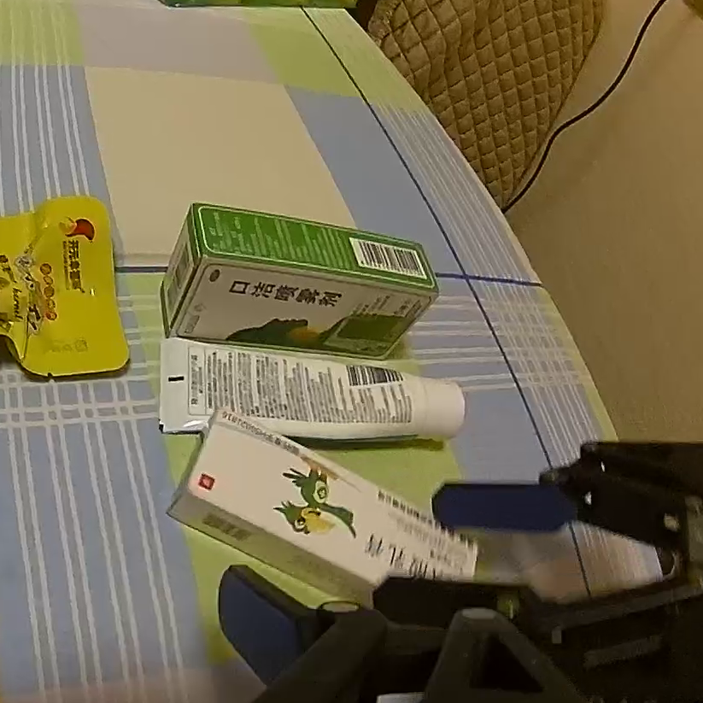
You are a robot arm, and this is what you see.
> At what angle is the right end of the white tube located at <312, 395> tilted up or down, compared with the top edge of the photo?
Down by 9°
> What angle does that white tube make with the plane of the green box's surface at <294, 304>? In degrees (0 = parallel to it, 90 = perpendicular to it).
12°
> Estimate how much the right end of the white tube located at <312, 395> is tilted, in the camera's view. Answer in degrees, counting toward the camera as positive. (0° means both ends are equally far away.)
-13
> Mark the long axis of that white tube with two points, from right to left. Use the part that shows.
<463, 419> and <158, 373>
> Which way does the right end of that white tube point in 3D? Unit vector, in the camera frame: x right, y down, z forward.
(0.95, 0.14, 0.26)
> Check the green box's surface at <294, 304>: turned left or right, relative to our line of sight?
Right
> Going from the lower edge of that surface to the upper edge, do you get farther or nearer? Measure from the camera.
Nearer
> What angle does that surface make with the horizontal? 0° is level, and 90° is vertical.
87°
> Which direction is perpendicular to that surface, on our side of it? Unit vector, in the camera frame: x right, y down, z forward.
(0.25, 0.82, -0.52)
